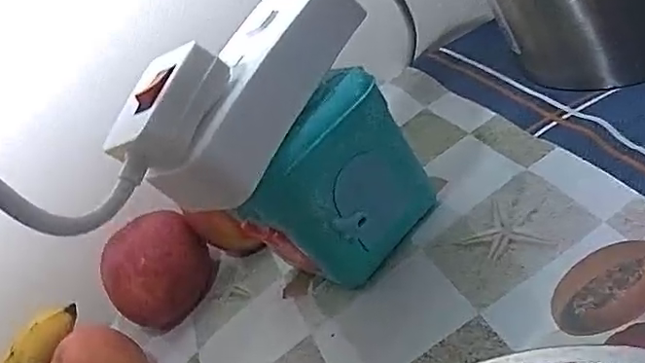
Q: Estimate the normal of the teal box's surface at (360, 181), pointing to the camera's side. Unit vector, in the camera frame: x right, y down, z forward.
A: (0.58, 0.15, -0.80)
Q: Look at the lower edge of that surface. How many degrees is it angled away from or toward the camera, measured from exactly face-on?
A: 12 degrees away from the camera
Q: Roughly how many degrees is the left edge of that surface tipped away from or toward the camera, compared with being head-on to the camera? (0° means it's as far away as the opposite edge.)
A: 39 degrees toward the camera
